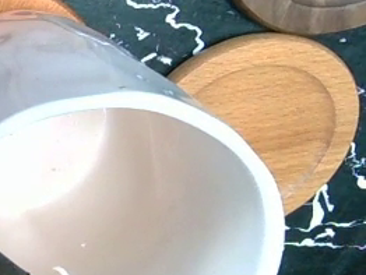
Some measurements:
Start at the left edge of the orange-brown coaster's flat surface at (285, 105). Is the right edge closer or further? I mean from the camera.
Further.
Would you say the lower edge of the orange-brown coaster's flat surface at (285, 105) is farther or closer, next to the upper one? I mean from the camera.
Farther.
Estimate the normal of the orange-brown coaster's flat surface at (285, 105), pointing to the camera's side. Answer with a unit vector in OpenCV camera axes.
(0.41, 0.49, -0.77)
